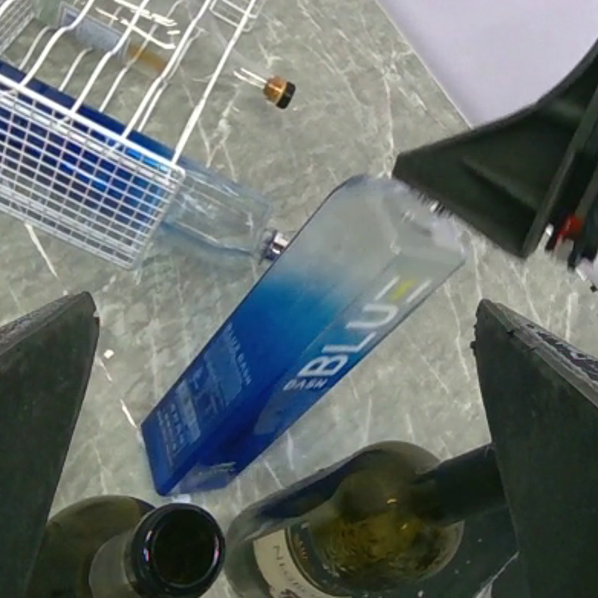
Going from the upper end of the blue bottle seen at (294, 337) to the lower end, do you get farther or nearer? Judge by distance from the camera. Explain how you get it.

Ends: lower (156, 488); upper (423, 195)
Axis, upper to lower (right, down, forward): x=-0.54, y=0.61, z=0.58
Result: farther

